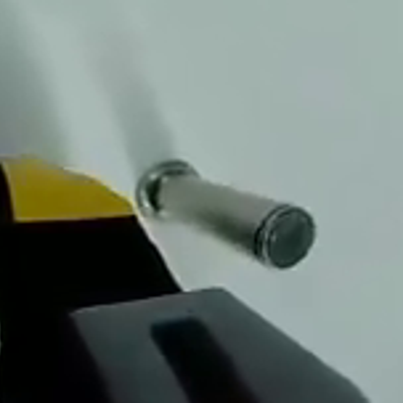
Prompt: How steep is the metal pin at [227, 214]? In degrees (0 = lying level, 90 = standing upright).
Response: 87°

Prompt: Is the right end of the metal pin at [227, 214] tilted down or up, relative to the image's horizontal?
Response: down

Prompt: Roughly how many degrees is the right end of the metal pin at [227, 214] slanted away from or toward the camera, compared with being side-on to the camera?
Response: toward by 58°

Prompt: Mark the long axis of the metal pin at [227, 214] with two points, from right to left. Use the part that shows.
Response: [313, 244] and [141, 180]

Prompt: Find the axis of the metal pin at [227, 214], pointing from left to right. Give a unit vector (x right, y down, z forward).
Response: (0.48, 0.20, -0.85)

